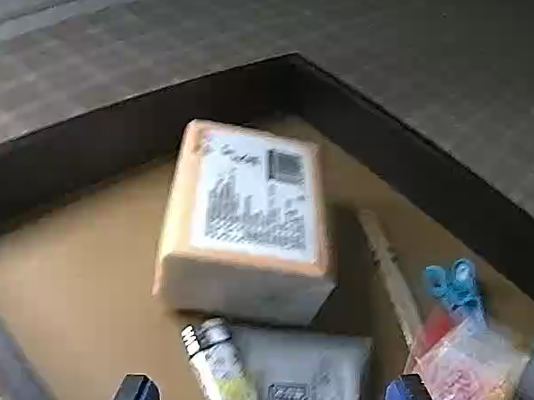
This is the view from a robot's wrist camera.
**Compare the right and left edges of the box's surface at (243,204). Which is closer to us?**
the left edge

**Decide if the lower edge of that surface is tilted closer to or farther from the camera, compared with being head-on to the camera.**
closer to the camera

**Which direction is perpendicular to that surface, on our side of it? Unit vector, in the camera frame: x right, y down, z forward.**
(0.23, -0.71, -0.66)

